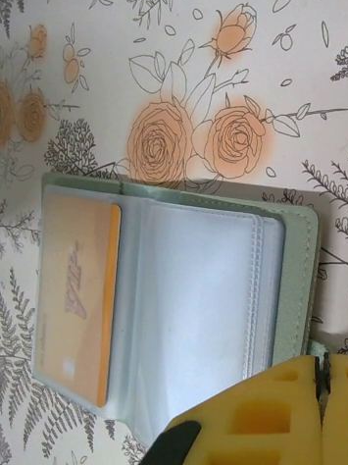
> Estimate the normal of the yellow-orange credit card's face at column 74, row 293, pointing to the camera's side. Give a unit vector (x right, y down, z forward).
(-0.78, 0.03, -0.62)
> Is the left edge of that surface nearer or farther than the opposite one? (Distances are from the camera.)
Farther.
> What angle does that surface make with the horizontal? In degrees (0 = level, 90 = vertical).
3°.
